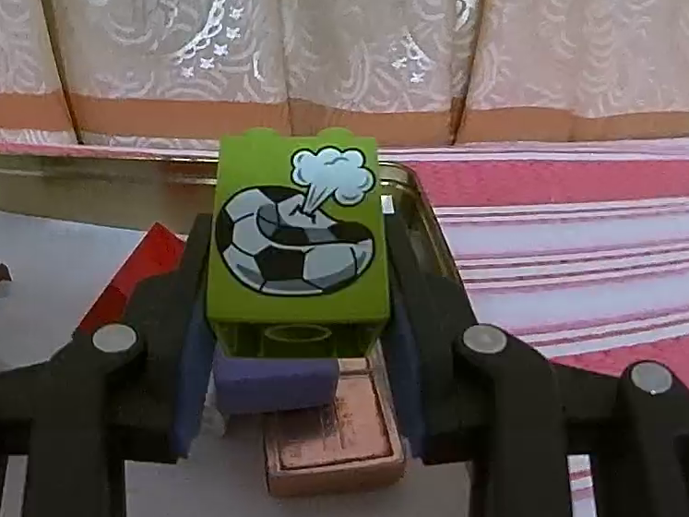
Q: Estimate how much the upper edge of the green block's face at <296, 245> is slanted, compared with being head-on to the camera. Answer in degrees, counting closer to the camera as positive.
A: -25
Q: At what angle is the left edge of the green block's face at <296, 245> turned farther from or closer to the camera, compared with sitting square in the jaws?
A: 1 degree farther from the camera
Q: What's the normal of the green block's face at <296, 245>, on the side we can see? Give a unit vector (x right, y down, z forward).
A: (0.06, -0.40, -0.91)
